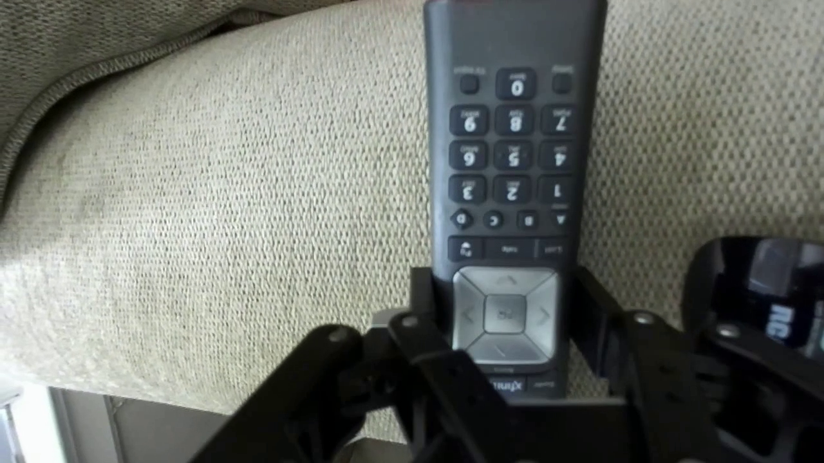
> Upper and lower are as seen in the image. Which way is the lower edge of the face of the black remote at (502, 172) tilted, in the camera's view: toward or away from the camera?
away from the camera
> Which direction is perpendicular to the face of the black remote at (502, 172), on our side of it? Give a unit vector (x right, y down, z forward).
x=-0.10, y=0.30, z=-0.95
